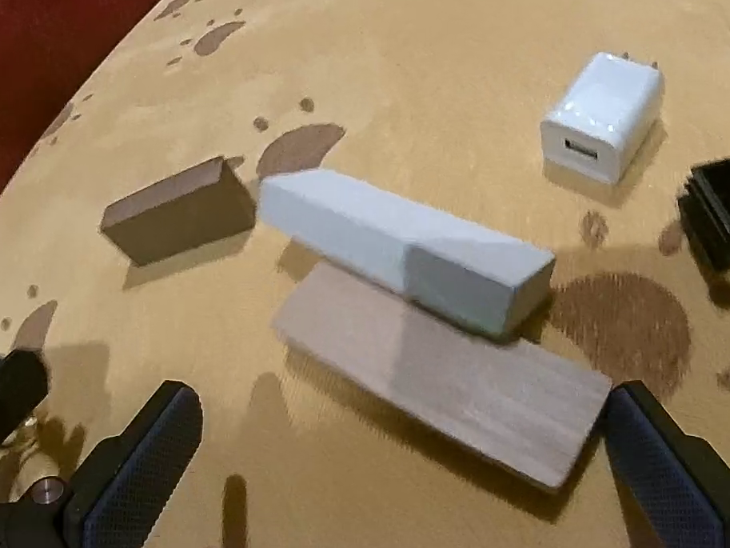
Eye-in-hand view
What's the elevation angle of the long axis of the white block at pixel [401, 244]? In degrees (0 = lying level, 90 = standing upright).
1 deg
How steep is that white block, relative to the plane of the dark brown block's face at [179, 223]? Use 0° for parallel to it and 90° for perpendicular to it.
44 deg
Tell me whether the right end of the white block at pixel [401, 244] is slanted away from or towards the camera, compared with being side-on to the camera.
towards
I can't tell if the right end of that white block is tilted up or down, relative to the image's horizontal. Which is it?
down
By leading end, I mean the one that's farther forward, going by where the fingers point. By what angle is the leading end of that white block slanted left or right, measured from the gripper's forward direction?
left by 55 deg
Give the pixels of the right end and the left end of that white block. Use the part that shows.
[542, 307] and [261, 181]
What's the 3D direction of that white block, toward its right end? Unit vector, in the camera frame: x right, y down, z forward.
x=0.76, y=0.39, z=-0.52
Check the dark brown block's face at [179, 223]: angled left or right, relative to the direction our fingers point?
right
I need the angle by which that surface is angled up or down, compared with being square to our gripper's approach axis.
down by 33 deg
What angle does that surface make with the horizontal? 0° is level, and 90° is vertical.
86 deg
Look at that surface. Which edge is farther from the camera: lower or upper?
lower
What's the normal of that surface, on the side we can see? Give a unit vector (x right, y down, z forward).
x=0.09, y=0.77, z=-0.63
